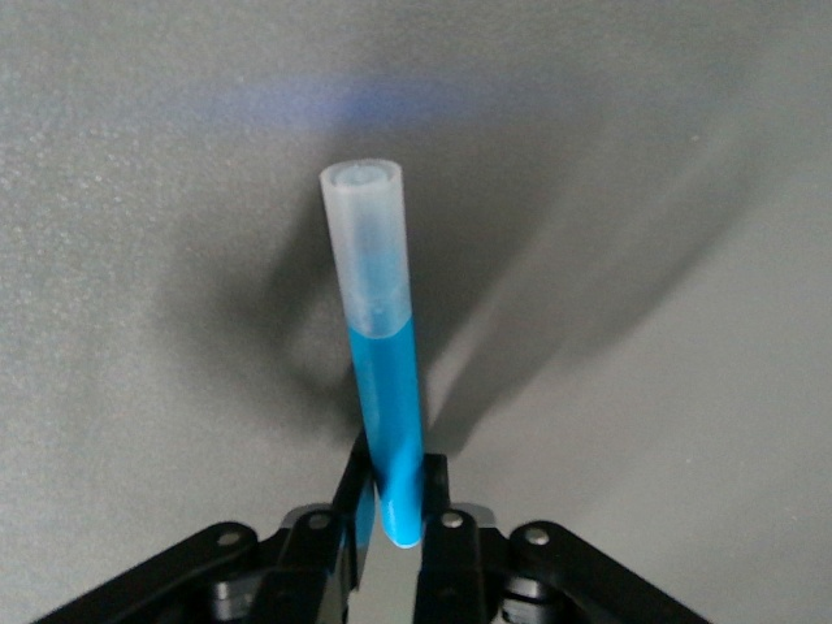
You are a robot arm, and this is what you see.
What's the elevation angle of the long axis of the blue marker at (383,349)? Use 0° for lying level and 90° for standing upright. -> 3 degrees
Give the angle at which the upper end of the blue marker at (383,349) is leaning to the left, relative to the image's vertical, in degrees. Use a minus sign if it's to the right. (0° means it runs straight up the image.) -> 7
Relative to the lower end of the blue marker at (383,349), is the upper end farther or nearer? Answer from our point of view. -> nearer
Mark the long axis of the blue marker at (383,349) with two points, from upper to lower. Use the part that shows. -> (360,160) and (407,547)
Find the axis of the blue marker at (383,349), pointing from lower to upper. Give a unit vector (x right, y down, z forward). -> [-0.06, -0.82, -0.58]
